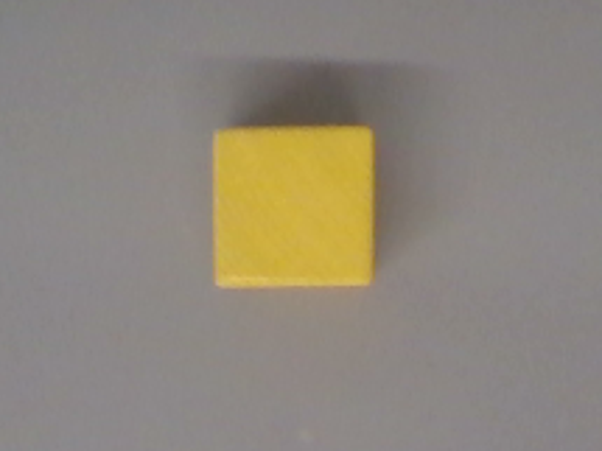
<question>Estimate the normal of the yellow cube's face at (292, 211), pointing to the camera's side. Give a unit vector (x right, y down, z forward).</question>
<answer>x=0.01, y=-0.07, z=-1.00</answer>
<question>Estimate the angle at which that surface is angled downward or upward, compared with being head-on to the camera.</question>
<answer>Upward by 5 degrees.</answer>
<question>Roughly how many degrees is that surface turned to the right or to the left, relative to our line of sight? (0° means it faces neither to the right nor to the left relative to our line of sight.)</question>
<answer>0 degrees.</answer>
